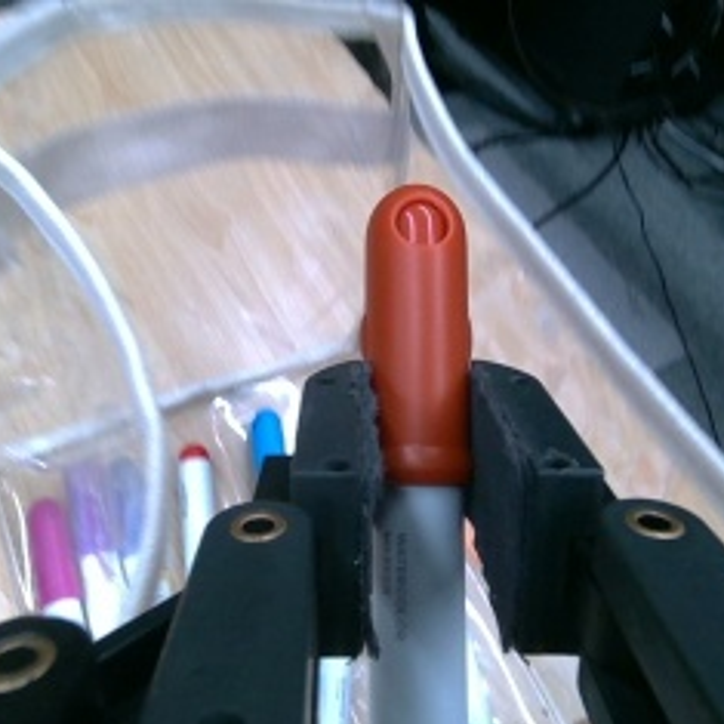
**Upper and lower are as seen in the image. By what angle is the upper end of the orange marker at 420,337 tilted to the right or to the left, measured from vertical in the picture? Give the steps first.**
Ends: upper 408,185; lower 432,486
Result: 4° left

